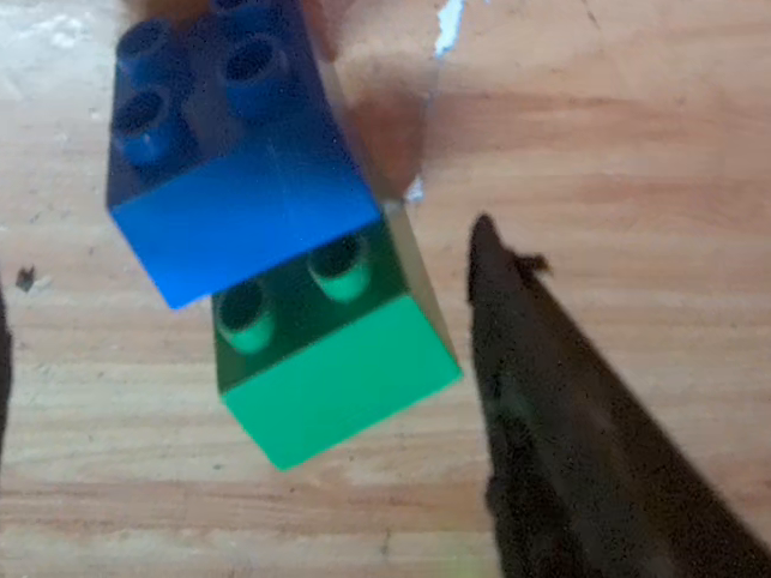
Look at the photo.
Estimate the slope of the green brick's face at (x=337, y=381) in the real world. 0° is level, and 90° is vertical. 1°.
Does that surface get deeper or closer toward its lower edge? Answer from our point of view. Deeper.
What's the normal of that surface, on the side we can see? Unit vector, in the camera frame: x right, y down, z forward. x=0.23, y=0.72, z=-0.65
